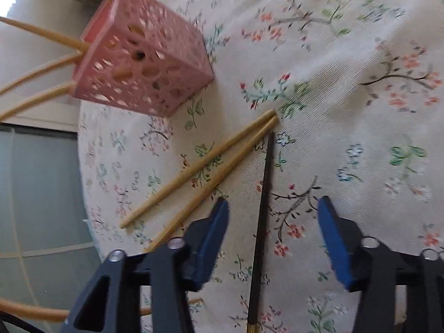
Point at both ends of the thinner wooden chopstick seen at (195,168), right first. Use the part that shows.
(274,111) and (120,227)

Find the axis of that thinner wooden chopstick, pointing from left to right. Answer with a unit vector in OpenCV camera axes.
(0.71, -0.48, -0.51)

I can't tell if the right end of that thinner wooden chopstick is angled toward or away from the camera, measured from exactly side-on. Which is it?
Toward

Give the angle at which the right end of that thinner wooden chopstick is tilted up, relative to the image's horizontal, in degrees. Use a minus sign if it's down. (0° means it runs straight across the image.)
37

